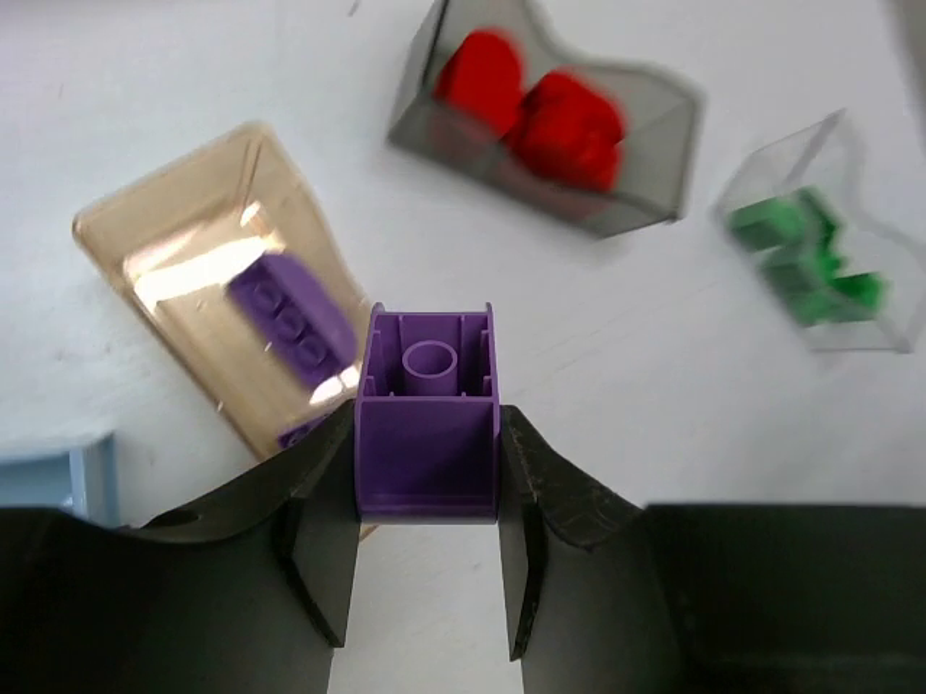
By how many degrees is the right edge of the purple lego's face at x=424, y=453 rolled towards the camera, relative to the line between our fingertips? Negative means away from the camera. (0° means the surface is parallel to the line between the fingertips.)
1
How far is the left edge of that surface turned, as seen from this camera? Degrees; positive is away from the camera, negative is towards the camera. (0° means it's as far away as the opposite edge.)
5
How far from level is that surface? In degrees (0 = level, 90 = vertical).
29°
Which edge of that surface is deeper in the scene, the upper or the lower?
the lower edge
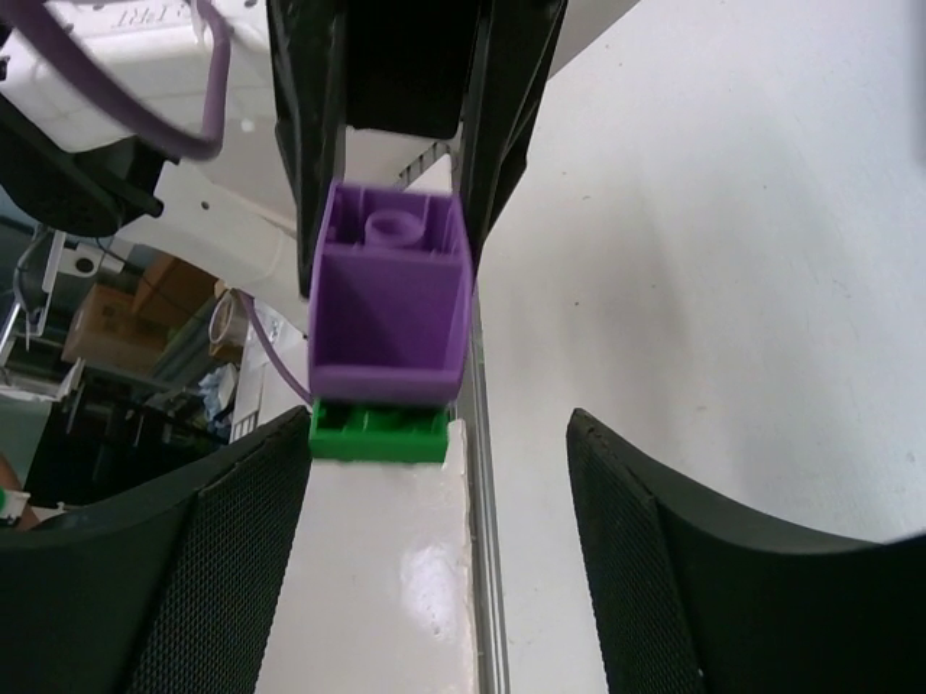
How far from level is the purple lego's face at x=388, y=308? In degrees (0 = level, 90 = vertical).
66°
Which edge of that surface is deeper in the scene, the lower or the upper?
the lower edge
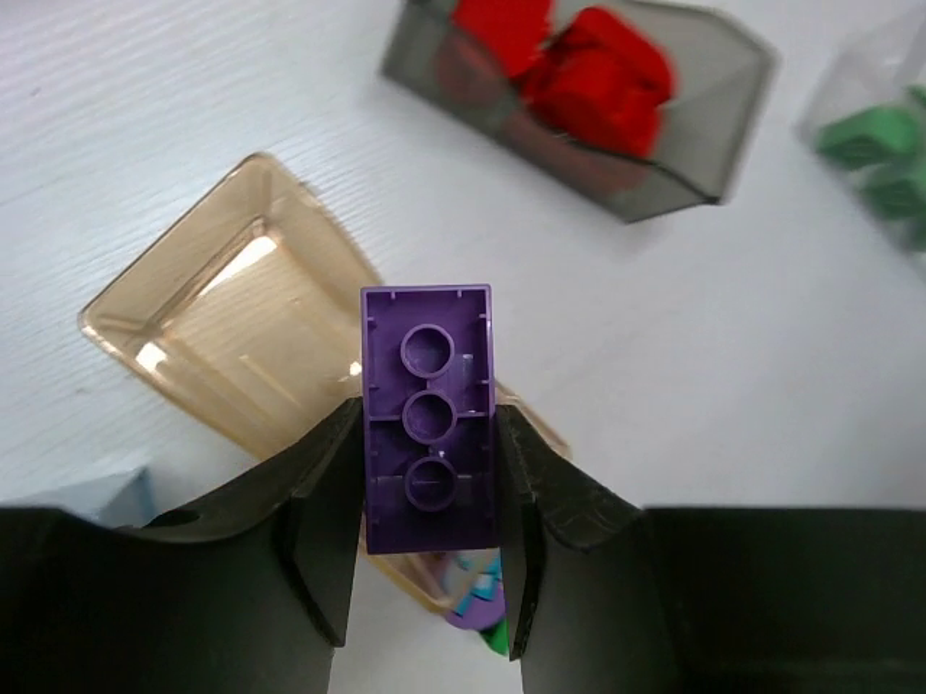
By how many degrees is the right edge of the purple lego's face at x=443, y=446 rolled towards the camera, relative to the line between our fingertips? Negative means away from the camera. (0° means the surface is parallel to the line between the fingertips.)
-5
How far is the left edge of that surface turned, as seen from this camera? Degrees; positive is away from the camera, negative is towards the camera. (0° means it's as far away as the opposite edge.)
-3
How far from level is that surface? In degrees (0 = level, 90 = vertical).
15°
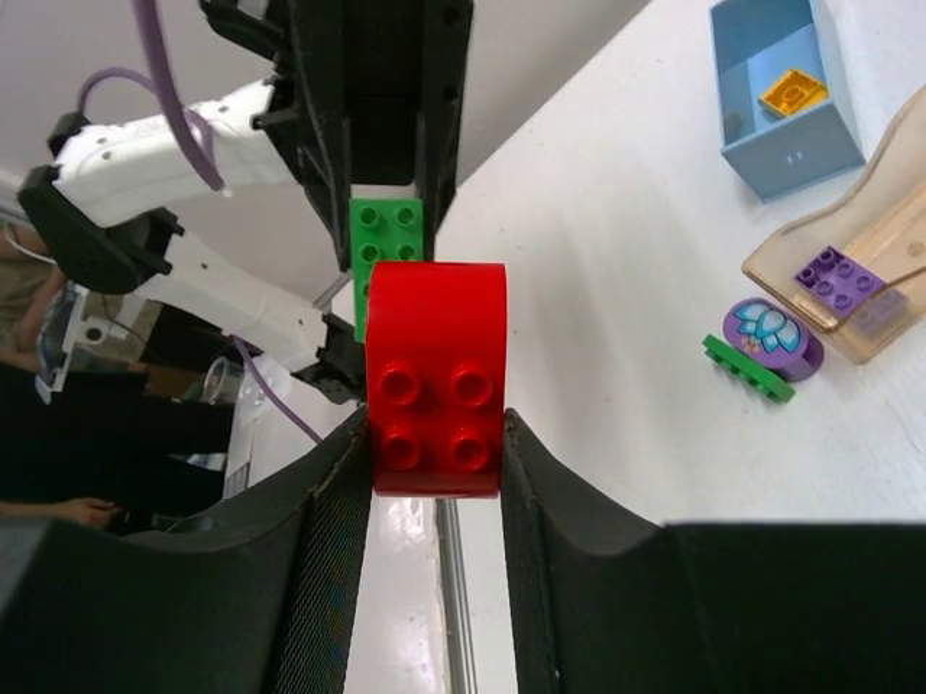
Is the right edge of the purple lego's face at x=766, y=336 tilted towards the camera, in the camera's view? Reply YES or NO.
YES
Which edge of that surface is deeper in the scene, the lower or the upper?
the upper edge
